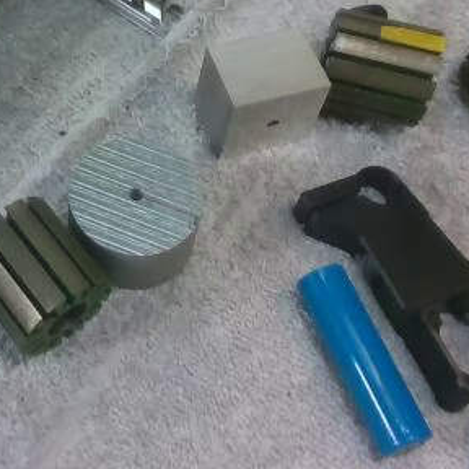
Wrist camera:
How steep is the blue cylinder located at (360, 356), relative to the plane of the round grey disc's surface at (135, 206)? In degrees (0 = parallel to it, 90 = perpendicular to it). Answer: 2 degrees
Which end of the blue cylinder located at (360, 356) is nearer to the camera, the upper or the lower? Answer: The lower end
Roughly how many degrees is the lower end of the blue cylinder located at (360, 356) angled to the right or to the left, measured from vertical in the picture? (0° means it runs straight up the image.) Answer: 28 degrees to the right
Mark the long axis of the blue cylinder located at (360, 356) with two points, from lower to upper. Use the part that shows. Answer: (409, 449) and (315, 270)
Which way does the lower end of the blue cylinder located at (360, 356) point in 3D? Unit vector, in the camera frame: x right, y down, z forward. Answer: [0.40, 0.86, -0.32]
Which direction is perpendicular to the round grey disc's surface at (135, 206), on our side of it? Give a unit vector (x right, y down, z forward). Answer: [0.19, -0.45, -0.87]
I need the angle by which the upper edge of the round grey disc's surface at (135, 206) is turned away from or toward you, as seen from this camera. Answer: 28 degrees away from me
